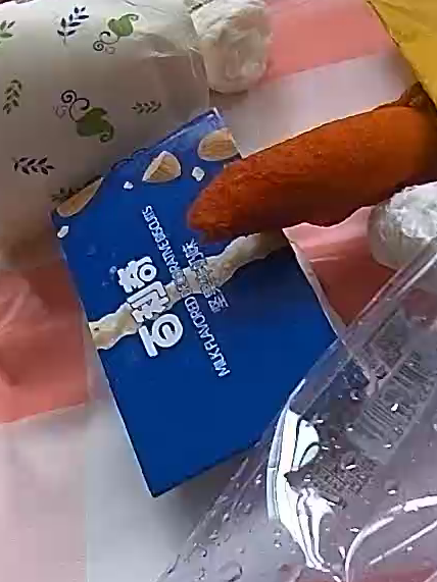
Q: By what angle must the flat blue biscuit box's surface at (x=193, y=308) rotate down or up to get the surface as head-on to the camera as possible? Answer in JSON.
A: {"turn": "down", "degrees": 30}
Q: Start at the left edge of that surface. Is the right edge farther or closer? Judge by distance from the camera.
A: Closer.
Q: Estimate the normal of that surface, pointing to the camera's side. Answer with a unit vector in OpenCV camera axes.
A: (-0.34, -0.48, -0.81)
